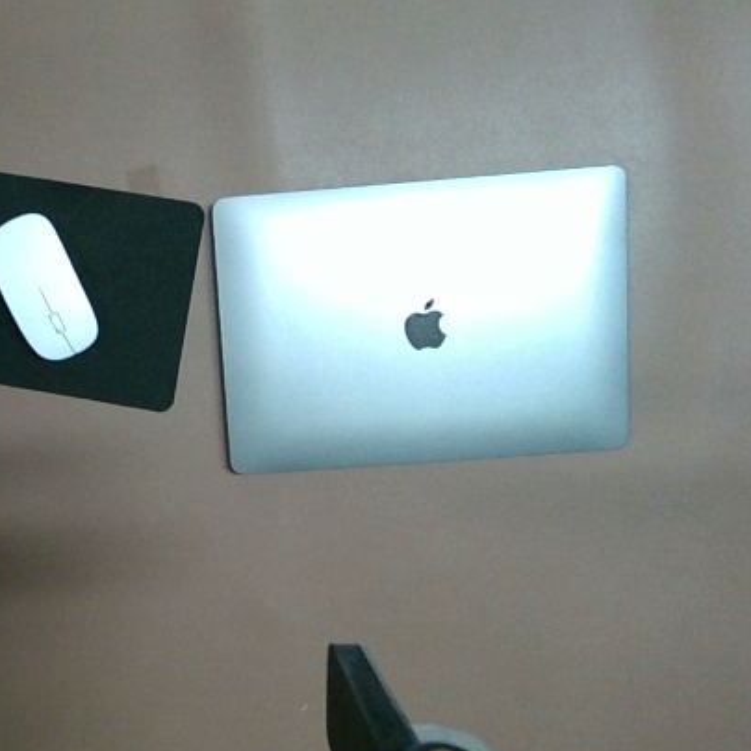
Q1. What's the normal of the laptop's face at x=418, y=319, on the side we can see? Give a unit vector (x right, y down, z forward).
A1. (0.23, 0.09, -0.97)

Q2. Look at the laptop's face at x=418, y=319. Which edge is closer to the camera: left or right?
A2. left

